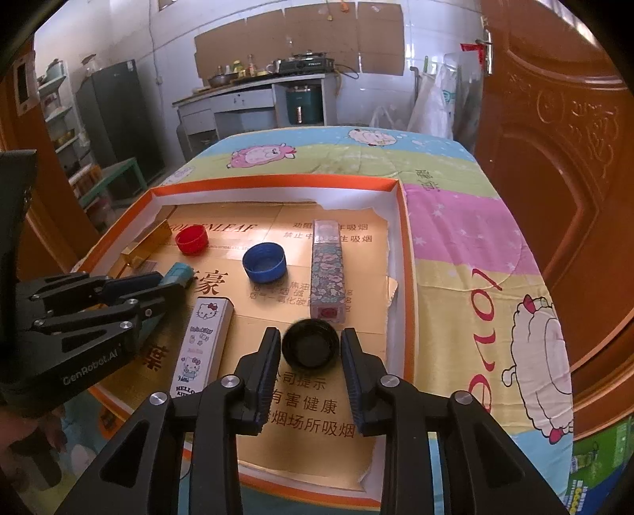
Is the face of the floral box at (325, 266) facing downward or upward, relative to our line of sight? up
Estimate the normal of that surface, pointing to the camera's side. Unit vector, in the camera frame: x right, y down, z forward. x=-0.10, y=-0.74, z=-0.67
